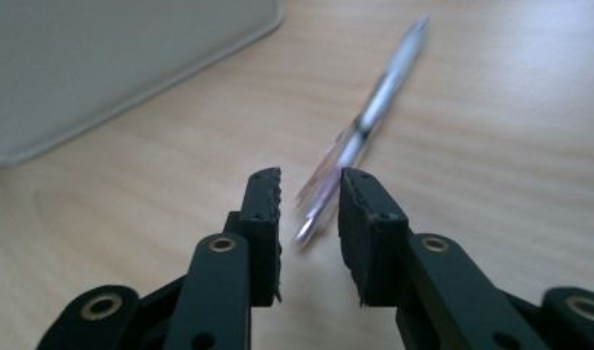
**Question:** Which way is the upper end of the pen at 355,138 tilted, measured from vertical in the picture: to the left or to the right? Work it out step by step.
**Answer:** Ends: upper 430,18; lower 290,240
Result: to the right

